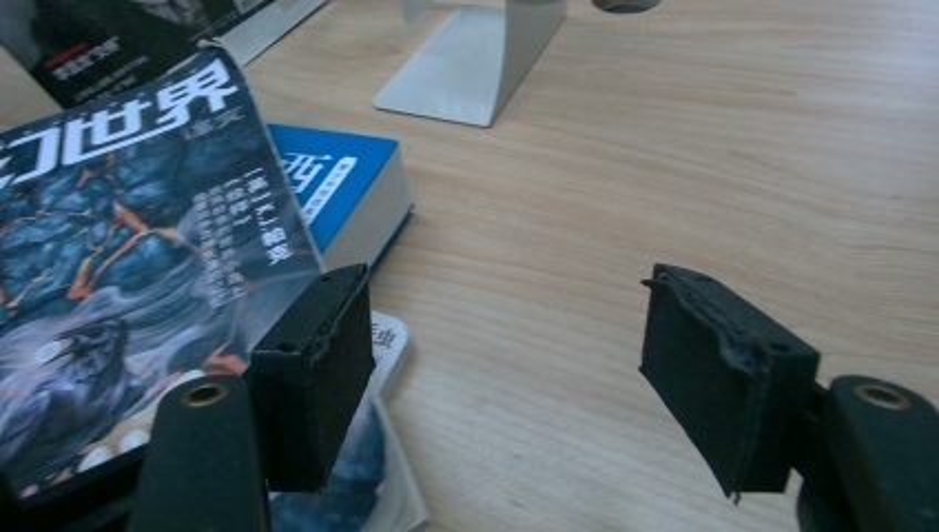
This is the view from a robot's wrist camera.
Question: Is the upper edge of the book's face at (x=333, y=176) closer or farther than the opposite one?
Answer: farther

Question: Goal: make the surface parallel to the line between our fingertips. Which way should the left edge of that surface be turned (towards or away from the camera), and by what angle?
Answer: turn it 8 degrees towards the camera

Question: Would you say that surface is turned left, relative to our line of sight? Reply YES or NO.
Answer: YES

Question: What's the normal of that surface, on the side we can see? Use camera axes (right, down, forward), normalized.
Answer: (-0.13, -0.61, -0.78)

